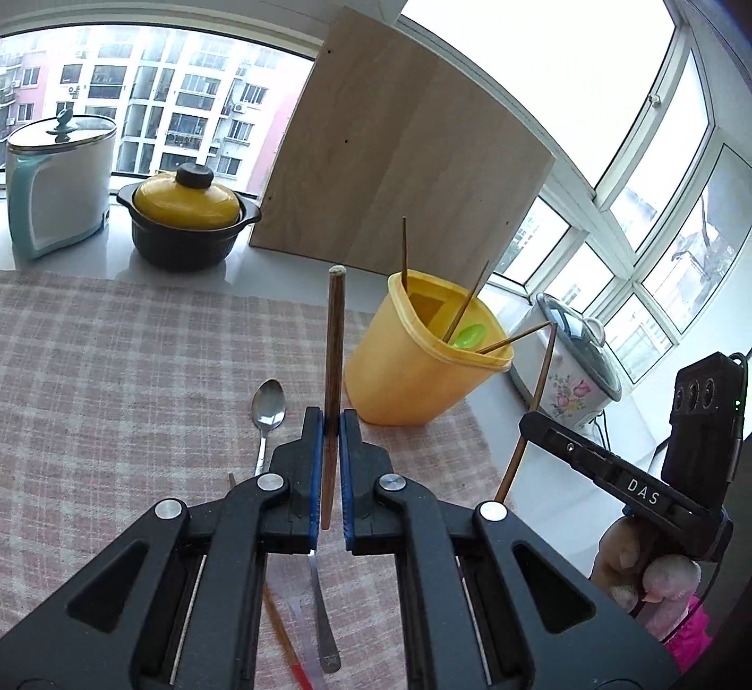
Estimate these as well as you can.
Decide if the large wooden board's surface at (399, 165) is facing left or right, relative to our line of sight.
right
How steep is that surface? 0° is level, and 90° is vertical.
83°
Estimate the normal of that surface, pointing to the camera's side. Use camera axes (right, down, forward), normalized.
(0.38, 0.68, -0.63)
